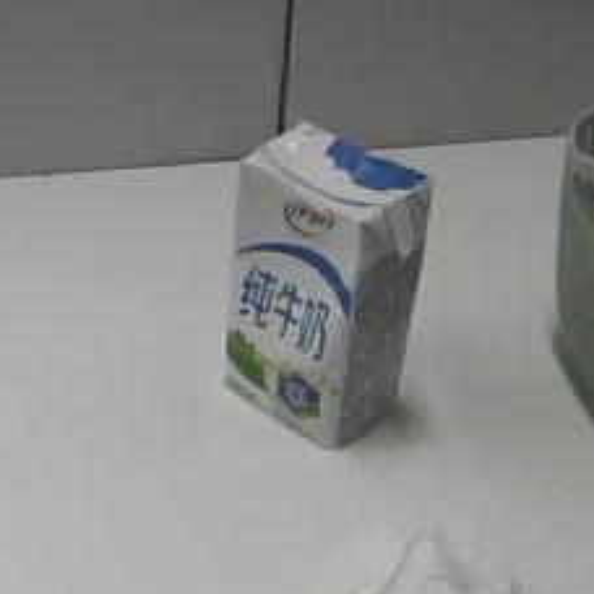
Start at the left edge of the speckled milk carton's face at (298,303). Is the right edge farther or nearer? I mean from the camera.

nearer

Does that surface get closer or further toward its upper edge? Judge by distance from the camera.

closer

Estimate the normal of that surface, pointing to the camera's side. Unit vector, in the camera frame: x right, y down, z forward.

(-0.68, 0.45, -0.58)

